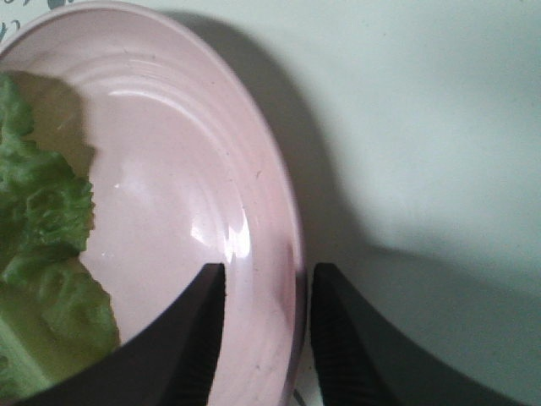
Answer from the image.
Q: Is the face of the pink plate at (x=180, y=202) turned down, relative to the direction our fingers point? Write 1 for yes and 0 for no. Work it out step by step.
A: Normal (right, down, forward): x=-0.43, y=0.01, z=-0.90
Fingers: x=-0.01, y=-0.39, z=0.92
Result: 0
